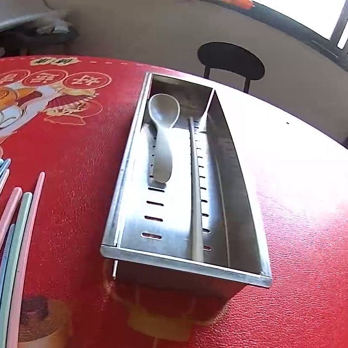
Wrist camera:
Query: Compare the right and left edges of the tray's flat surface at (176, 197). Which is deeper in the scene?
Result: Right.
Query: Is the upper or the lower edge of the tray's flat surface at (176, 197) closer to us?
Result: Lower.
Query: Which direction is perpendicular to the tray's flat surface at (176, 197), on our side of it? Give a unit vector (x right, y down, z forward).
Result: (0.25, -0.74, -0.62)
